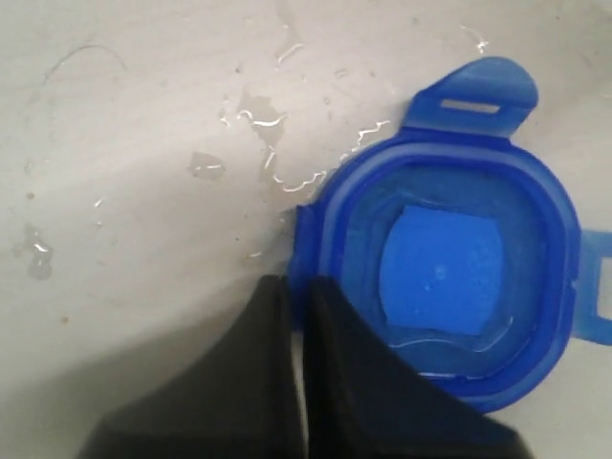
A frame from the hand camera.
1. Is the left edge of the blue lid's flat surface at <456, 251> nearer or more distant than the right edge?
Nearer.
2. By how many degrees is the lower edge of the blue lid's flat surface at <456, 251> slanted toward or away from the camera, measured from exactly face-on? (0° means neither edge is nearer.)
Away by 7°.
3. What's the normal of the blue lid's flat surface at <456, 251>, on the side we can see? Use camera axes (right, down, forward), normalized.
x=0.10, y=0.07, z=-0.99
